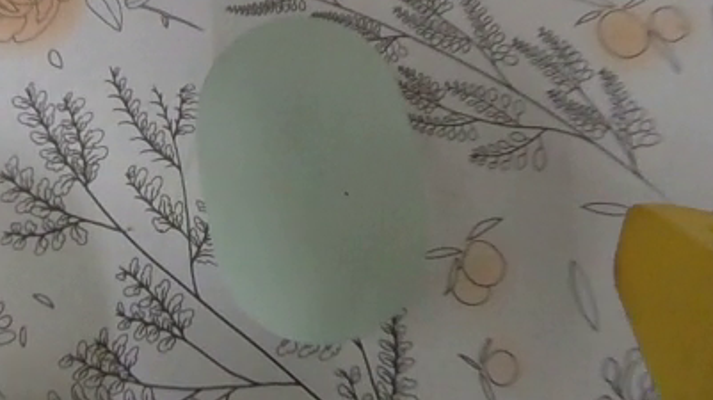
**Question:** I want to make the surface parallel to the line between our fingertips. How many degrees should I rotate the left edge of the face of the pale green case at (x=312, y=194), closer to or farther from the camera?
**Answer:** 0°.

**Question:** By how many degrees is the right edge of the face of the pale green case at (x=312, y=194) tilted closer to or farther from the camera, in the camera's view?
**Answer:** Farther by 3°.

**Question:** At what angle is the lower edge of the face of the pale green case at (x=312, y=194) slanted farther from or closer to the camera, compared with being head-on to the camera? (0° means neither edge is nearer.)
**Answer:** Farther by 6°.

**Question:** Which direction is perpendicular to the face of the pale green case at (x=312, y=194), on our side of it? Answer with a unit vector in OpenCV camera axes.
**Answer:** (0.12, 0.11, -0.99)

